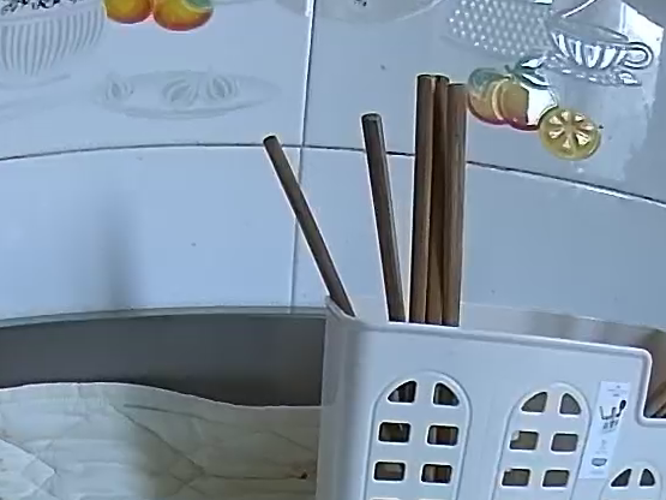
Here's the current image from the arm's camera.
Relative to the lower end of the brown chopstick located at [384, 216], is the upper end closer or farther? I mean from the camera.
Closer
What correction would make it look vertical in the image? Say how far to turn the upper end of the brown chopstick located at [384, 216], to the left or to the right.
Turn it 7° to the right
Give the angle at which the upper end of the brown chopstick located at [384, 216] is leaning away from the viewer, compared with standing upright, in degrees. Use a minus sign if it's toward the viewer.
-22
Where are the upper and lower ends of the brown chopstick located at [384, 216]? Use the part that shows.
[370, 113] and [397, 321]
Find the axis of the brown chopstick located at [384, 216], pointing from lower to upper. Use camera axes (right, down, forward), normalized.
(-0.15, -0.88, -0.46)
